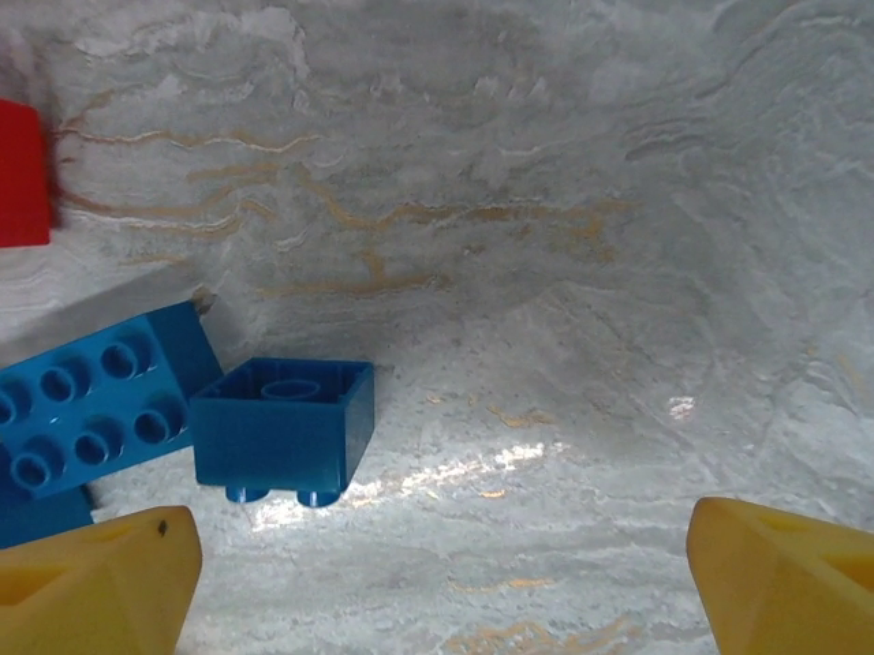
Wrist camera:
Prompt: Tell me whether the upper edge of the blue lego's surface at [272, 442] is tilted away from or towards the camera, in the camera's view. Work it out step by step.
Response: Normal (right, down, forward): (-0.08, 0.14, -0.99)
Result: towards

